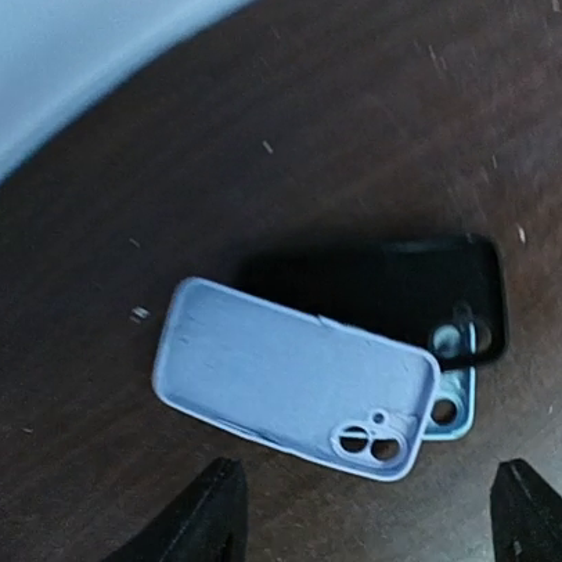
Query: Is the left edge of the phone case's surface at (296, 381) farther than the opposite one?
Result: yes
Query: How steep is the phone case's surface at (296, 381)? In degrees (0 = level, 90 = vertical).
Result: 12 deg
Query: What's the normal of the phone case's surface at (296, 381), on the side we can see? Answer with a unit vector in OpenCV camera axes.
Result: [-0.21, 0.00, -0.98]
